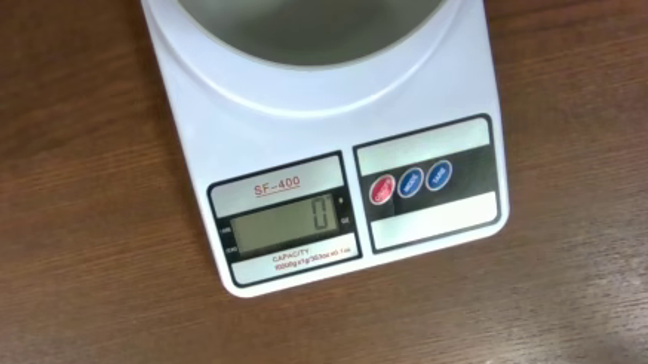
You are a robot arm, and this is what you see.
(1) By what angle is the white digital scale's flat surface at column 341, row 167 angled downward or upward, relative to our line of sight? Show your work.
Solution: Normal (right, down, forward): (0.14, 0.11, -0.98)
Result: down by 5 deg
